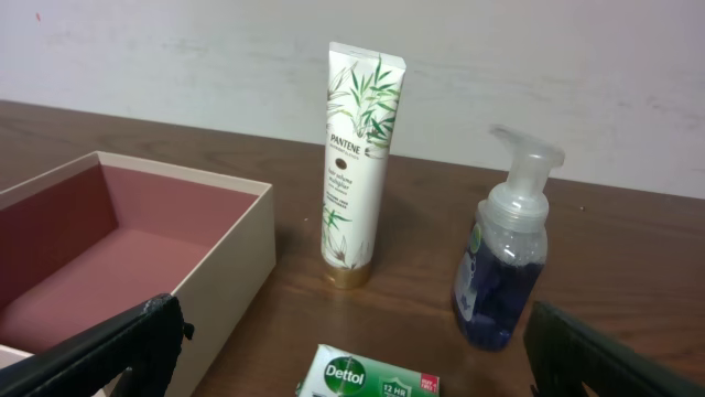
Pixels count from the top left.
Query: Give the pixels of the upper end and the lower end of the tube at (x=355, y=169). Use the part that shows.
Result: (x=368, y=46) and (x=343, y=288)
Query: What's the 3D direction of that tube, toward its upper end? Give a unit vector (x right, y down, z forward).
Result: (0.09, -0.88, -0.46)
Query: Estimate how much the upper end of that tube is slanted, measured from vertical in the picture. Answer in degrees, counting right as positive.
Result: 6
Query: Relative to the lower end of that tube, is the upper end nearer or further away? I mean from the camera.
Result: nearer
